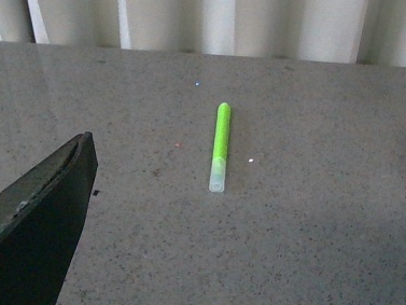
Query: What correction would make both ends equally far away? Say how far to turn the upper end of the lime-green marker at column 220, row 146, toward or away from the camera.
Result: Turn it toward the camera by 45 degrees.
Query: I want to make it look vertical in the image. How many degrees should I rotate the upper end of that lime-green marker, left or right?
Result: Turn it left by 6 degrees.
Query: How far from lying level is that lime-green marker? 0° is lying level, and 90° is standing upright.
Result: 4 degrees.
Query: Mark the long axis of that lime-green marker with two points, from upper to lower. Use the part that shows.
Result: column 225, row 102 and column 216, row 192
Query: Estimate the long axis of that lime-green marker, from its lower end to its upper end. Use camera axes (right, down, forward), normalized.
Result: (0.10, -0.72, 0.69)
